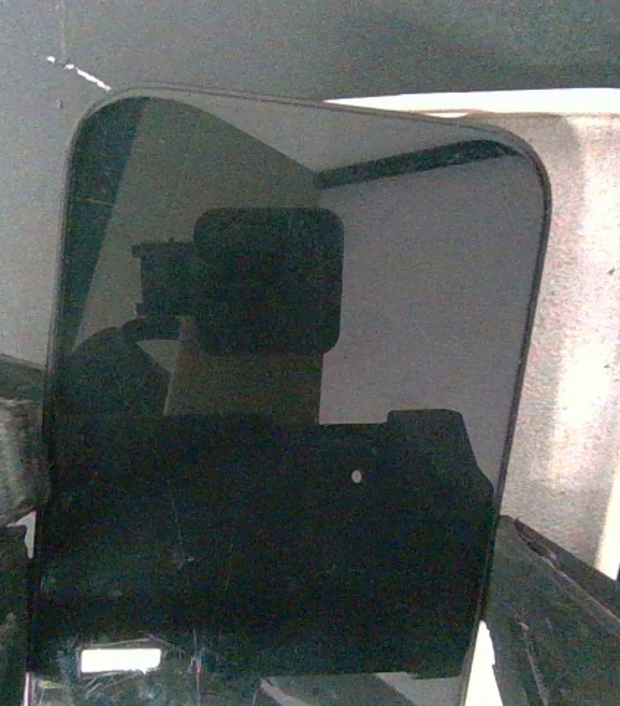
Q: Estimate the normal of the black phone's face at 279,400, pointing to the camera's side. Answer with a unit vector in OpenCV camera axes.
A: x=0.16, y=0.11, z=-0.98
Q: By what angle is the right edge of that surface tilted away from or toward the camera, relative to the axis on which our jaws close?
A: 4 degrees away.
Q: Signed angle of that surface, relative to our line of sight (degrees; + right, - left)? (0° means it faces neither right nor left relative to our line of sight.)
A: 6
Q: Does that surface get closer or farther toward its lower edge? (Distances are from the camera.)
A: Farther.
